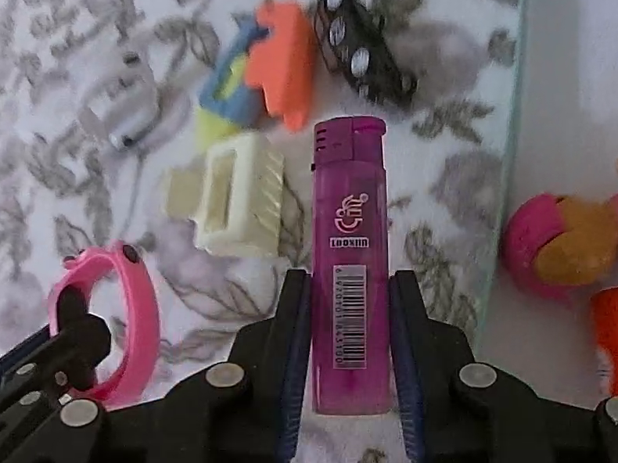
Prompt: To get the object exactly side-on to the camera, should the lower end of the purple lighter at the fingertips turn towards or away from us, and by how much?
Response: turn it away from us by 11 degrees

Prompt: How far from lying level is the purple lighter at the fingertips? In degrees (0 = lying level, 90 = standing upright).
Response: 1 degree

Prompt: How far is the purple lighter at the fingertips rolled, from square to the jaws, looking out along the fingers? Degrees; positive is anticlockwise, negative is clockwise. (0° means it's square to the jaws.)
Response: 1

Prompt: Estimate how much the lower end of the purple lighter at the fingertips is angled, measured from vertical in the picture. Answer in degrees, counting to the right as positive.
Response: 1

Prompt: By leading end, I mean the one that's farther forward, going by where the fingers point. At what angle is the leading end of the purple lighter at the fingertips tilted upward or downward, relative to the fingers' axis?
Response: up by 52 degrees

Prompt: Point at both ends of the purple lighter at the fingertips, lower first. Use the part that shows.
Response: x=352, y=414 and x=347, y=116

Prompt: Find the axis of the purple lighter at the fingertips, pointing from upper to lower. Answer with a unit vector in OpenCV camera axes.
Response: x=-0.01, y=0.97, z=-0.25

